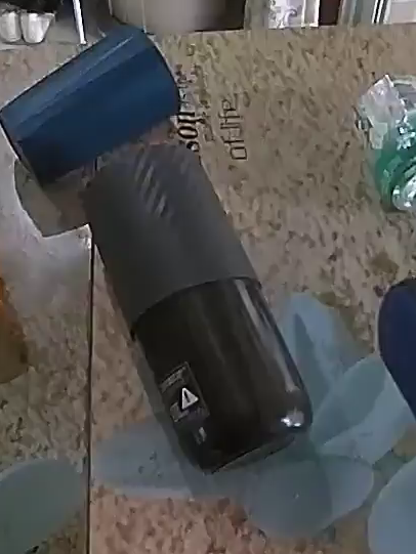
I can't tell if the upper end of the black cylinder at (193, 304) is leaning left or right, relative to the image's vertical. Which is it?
Left
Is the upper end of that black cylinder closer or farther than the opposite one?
Farther
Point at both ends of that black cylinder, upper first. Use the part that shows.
(133, 147) and (253, 459)
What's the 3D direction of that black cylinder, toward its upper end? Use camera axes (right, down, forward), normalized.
(-0.35, -0.87, 0.35)
